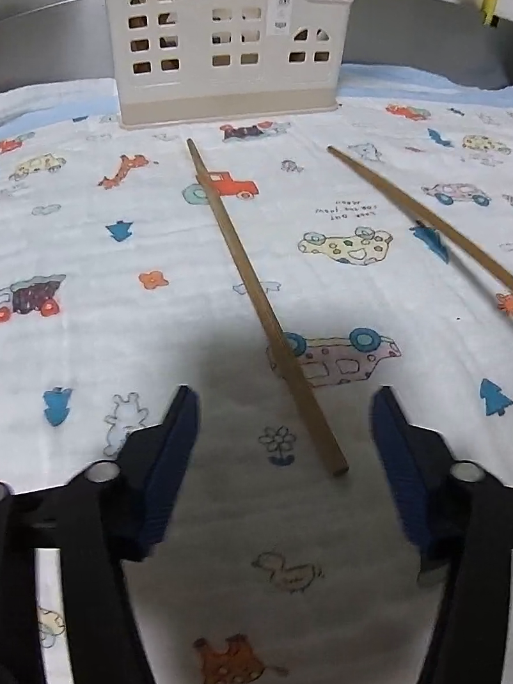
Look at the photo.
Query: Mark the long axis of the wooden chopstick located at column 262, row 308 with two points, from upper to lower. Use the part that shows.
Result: column 187, row 139 and column 341, row 474
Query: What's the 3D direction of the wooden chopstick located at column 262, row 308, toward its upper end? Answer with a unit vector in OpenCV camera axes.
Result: (-0.34, -0.79, 0.51)
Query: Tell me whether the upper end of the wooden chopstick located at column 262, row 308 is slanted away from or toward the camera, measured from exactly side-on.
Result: Away.
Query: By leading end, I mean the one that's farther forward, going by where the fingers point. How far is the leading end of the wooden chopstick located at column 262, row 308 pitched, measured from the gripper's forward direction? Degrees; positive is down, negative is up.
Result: -36
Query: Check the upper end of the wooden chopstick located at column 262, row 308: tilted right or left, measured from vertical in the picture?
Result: Left.
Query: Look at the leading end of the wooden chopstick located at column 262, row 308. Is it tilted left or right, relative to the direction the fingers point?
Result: Left.
